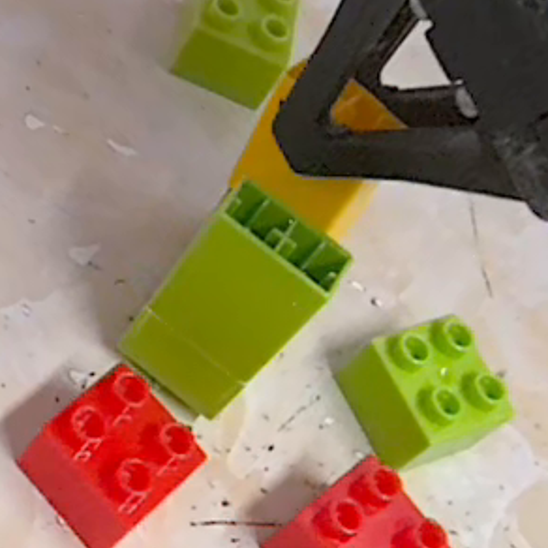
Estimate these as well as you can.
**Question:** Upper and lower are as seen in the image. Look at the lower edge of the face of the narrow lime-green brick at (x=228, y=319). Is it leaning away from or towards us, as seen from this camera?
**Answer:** away from us

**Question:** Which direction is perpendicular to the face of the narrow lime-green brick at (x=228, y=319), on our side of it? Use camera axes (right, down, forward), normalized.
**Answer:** x=-0.40, y=0.50, z=-0.77

